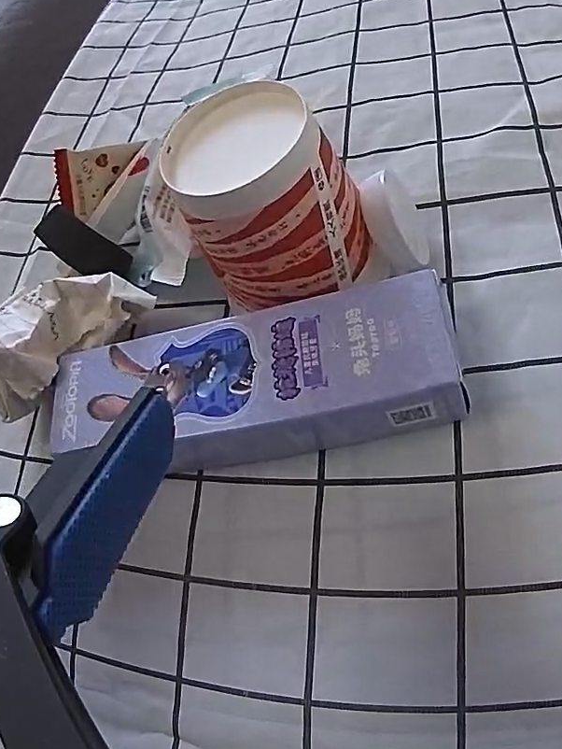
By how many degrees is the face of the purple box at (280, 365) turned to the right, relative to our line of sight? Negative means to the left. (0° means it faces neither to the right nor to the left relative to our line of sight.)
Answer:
-22
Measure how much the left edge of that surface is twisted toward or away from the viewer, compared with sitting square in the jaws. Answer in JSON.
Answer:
{"direction": "away", "degrees": 12}
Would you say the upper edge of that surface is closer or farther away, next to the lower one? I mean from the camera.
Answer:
Farther away
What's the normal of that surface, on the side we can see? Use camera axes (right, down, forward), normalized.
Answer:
x=-0.34, y=-0.41, z=-0.85
